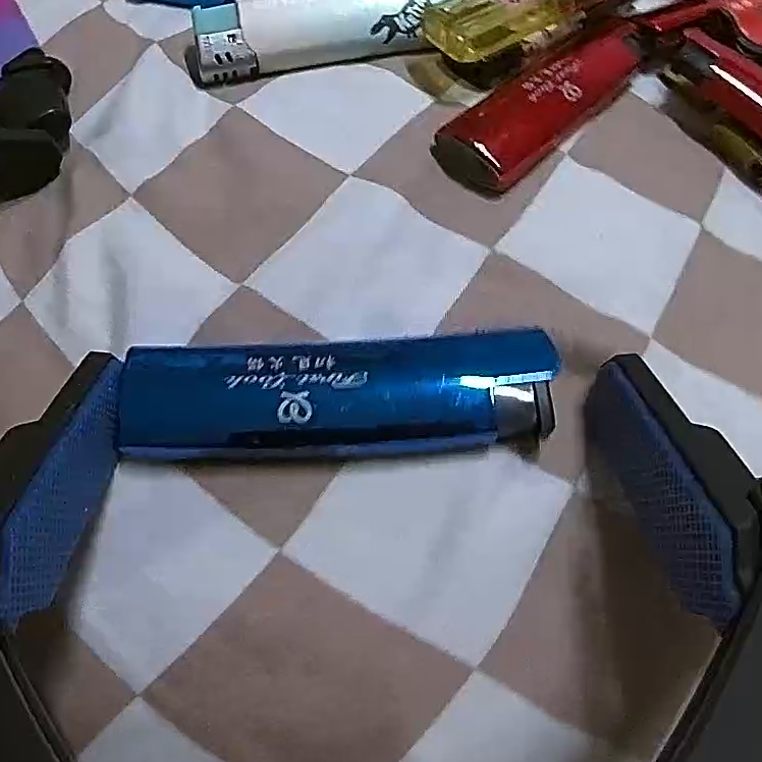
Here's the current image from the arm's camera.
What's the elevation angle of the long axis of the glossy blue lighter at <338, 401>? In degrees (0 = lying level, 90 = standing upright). 1°
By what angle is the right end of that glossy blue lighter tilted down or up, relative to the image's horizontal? 3° up
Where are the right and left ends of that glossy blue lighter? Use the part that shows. <561, 379> and <115, 404>
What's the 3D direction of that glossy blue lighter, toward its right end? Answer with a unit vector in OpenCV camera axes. [1.00, -0.07, 0.06]
